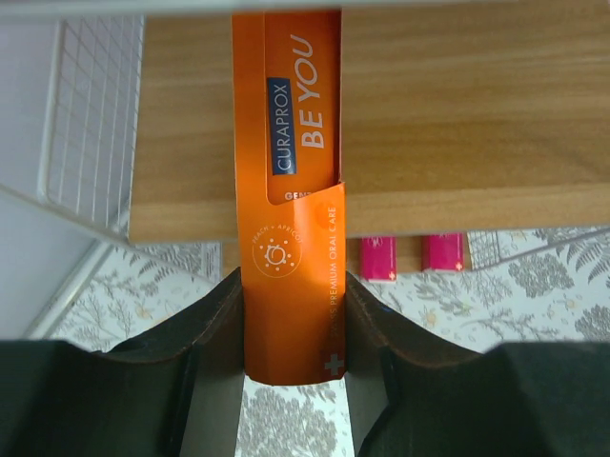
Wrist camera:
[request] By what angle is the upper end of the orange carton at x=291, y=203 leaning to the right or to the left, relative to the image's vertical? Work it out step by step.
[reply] Ends: upper x=289, y=11; lower x=293, y=384
Result: 1 degree to the left.
